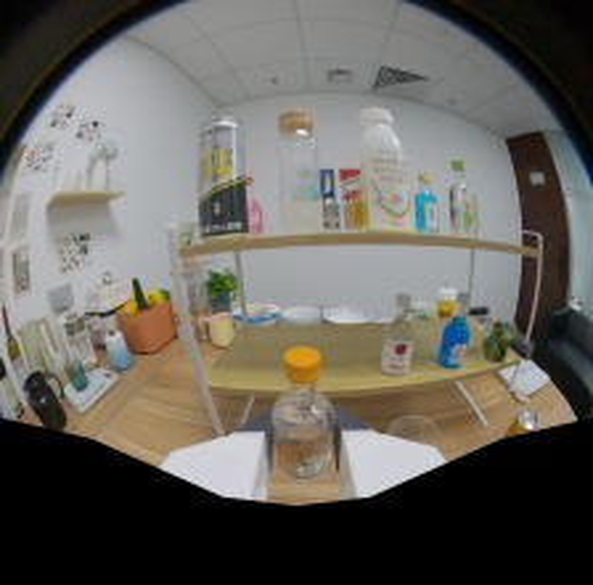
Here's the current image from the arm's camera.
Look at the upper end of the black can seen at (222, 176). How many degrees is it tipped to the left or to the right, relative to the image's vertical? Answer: 0°
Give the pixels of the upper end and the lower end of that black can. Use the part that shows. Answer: (224, 118) and (224, 236)
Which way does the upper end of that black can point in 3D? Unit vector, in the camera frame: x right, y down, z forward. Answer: x=-0.04, y=-0.97, z=-0.25
